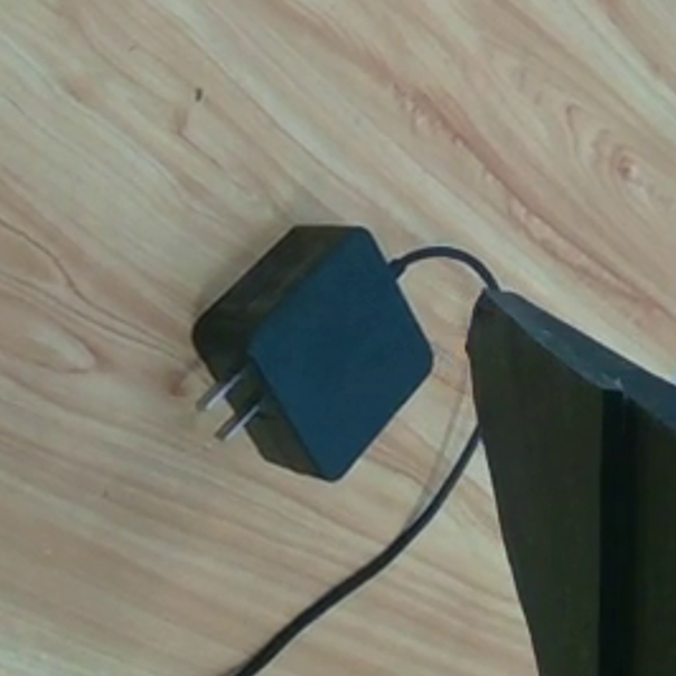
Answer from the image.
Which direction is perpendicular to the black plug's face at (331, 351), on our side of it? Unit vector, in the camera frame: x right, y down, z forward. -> [0.67, 0.11, -0.73]
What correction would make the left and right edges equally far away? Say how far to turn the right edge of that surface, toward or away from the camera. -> turn it toward the camera by 42 deg
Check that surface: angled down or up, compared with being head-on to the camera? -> down
